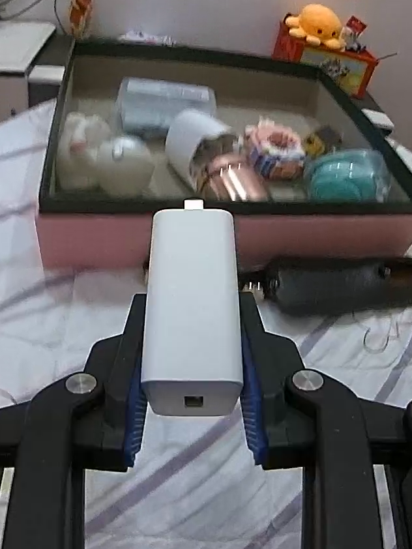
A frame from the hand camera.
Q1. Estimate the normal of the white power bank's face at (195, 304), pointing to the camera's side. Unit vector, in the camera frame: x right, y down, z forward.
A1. (0.06, -0.53, -0.84)

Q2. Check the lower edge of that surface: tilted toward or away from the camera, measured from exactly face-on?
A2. Toward

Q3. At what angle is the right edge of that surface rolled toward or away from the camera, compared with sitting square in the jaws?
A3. 1 deg away

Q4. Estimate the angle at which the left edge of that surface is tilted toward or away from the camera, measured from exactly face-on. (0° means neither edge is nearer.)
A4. 3 deg toward

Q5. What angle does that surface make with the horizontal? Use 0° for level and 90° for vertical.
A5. 10 deg

